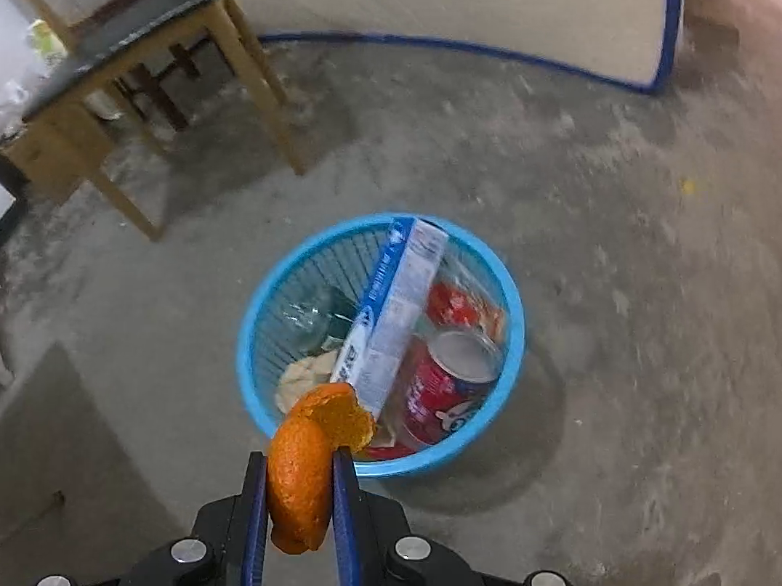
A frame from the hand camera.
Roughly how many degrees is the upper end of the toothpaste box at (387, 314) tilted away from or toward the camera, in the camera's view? 4 deg toward
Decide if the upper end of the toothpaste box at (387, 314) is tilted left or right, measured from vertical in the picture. Right
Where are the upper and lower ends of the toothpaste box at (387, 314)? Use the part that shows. (423, 221) and (349, 406)
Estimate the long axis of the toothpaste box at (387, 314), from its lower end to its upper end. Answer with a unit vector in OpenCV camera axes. (0.37, -0.93, -0.02)
